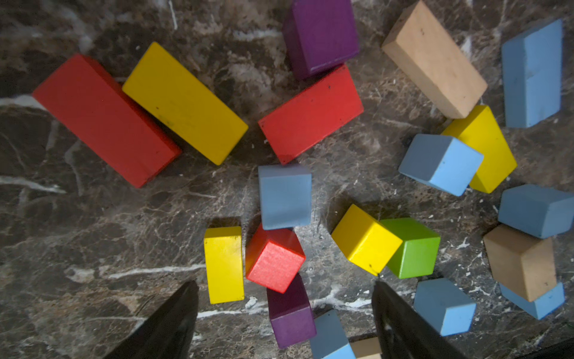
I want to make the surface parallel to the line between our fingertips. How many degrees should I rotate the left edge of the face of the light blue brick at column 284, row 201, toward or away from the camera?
Turn it 11° away from the camera.
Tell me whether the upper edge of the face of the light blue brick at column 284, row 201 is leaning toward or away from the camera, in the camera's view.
Toward the camera.
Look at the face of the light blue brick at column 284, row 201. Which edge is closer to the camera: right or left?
The left edge.
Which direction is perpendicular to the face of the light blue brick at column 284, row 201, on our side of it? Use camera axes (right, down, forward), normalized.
x=0.20, y=0.25, z=-0.95
